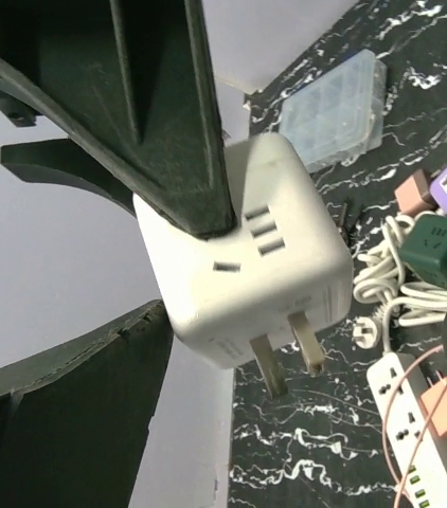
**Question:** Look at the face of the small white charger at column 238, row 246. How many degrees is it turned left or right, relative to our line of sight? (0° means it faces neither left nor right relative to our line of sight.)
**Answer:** Left by 9°

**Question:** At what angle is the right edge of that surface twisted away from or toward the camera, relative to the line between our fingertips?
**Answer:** 0°

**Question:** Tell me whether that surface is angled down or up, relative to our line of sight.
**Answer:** Up

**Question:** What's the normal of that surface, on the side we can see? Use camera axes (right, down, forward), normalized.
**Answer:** [-0.17, -0.37, -0.91]

